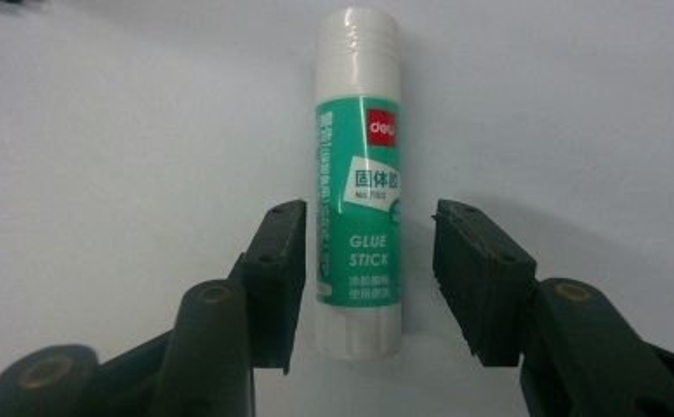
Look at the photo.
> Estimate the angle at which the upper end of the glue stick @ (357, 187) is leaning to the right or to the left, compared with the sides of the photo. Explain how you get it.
Ends: upper (353, 7); lower (361, 358)
Result: to the left by 1°
